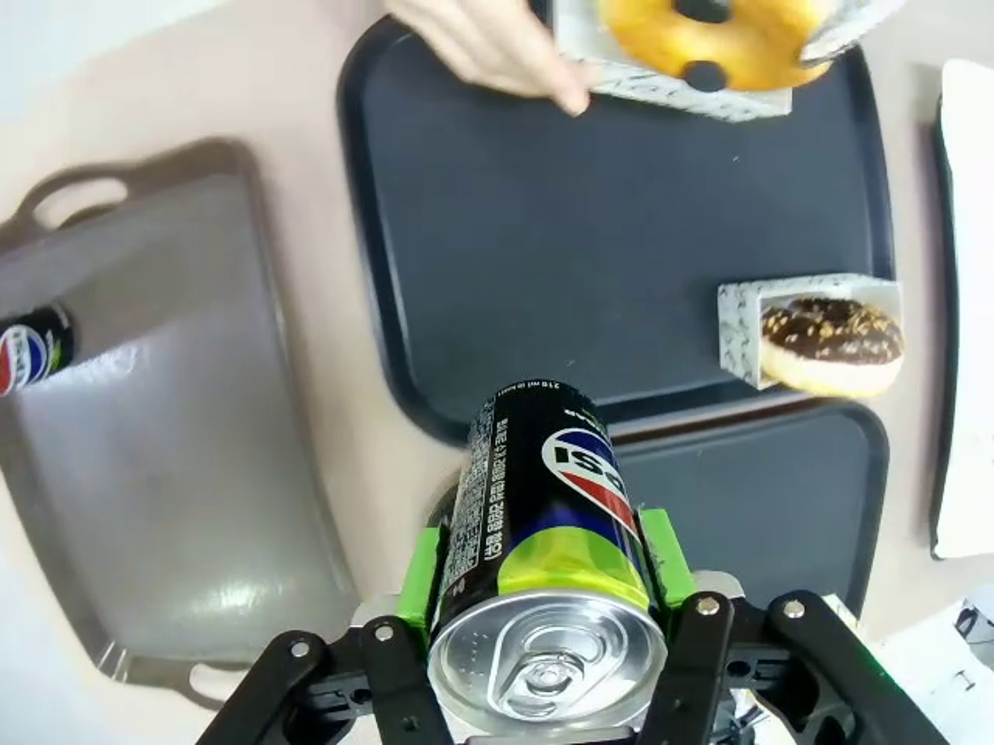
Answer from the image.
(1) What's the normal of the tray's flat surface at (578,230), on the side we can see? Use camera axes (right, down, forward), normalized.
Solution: x=0.03, y=0.25, z=-0.97
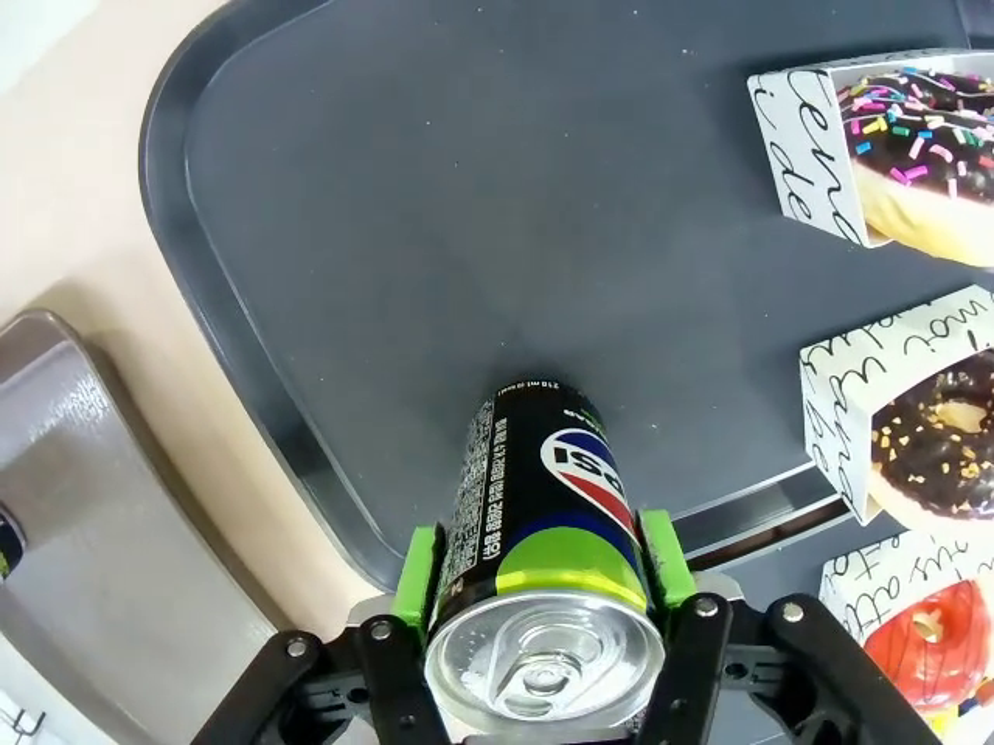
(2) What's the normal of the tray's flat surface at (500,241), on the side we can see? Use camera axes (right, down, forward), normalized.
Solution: x=0.00, y=0.42, z=-0.91
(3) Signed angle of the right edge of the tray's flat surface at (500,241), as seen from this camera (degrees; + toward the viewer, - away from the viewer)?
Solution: 0
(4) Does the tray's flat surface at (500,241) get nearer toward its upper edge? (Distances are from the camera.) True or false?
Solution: true
